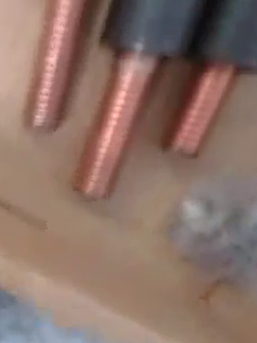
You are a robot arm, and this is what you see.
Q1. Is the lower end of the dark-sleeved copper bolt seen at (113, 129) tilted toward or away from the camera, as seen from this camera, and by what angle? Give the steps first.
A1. Ends: lower (87, 197); upper (142, 54)
Axis, upper to lower (right, down, forward): (-0.33, 0.93, 0.14)
Result: 5 deg away

